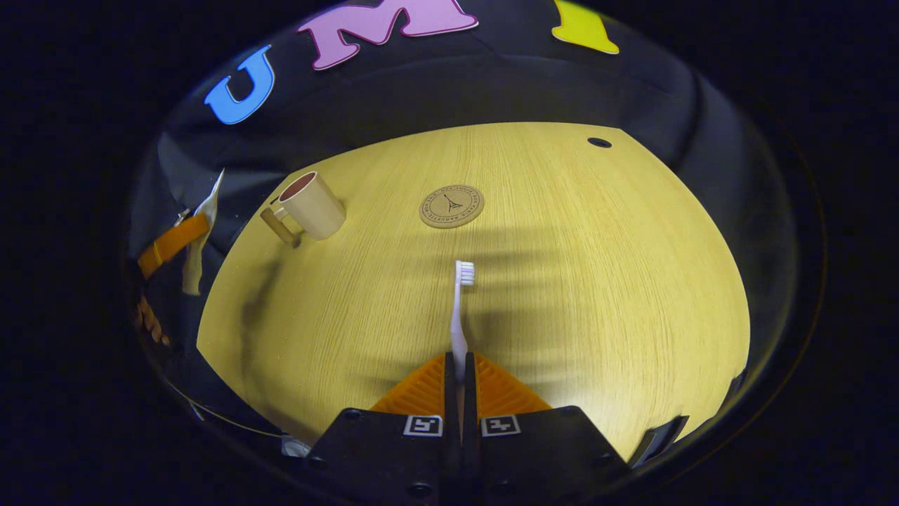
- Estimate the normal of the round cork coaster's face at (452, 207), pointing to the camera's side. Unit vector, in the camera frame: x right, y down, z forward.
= x=-0.22, y=-0.55, z=-0.80
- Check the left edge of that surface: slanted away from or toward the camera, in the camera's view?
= away from the camera
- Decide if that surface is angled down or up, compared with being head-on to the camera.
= up
